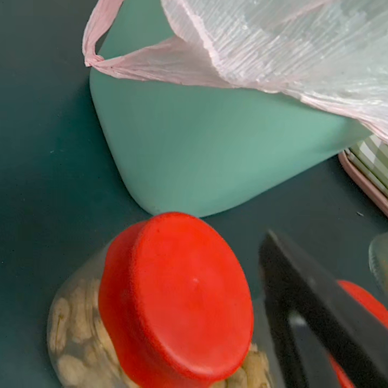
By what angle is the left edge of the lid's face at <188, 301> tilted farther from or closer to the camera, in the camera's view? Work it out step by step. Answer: Normal (right, down, forward): [0.53, -0.40, -0.75]
Result: 32° closer to the camera.
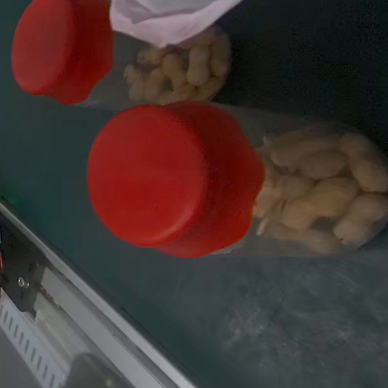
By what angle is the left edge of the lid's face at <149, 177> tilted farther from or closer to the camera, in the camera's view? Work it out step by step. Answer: Normal (right, down, forward): [-0.55, 0.02, -0.83]
Result: 37° farther from the camera.
